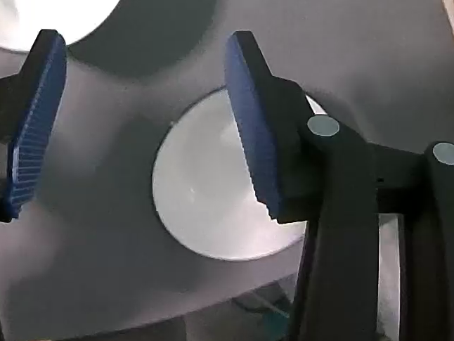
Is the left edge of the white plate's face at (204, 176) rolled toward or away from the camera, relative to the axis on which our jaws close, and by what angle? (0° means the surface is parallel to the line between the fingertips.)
3 degrees toward the camera
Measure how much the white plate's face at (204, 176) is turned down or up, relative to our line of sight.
24 degrees down
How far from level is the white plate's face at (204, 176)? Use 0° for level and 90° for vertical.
6 degrees
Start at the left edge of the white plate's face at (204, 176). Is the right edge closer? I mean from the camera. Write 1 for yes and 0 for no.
0
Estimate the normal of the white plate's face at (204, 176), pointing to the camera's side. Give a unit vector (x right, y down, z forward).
[0.22, 0.39, -0.90]
